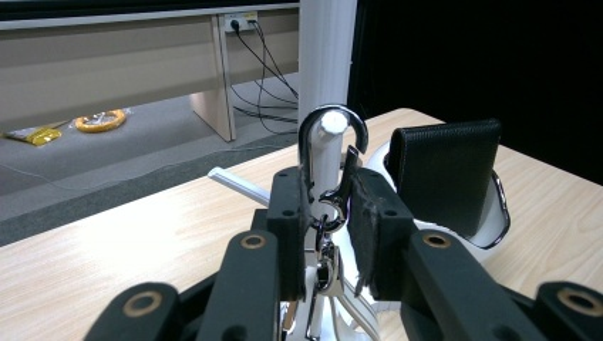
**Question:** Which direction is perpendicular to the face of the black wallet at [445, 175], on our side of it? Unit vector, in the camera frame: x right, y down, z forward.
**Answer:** (0.26, 0.31, -0.91)

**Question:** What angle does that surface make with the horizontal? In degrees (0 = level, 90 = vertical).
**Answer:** 75 degrees

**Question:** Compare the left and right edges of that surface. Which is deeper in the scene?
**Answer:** the right edge

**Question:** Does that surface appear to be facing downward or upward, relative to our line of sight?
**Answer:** downward

